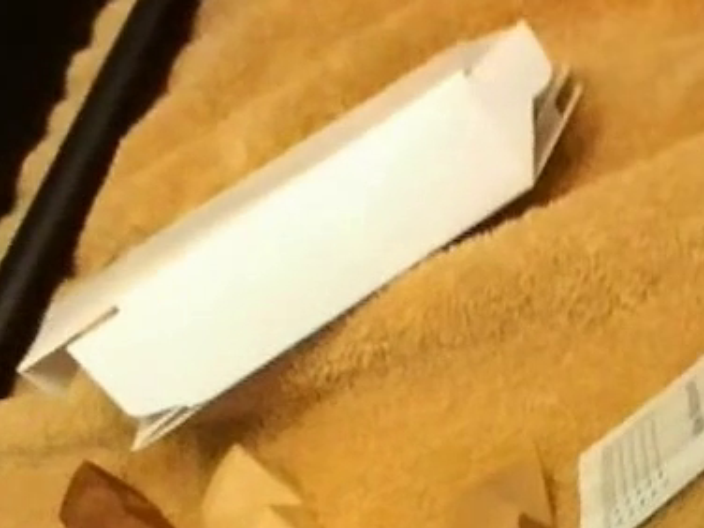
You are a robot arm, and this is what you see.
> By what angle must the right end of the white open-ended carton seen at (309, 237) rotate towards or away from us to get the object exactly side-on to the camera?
turn it away from us by 12°
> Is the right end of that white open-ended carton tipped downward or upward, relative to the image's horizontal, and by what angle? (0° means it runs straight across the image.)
up by 33°
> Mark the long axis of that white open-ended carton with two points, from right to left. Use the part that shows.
(568, 68) and (50, 406)
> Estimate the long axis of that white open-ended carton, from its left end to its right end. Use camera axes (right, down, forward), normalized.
x=0.83, y=-0.53, z=-0.19
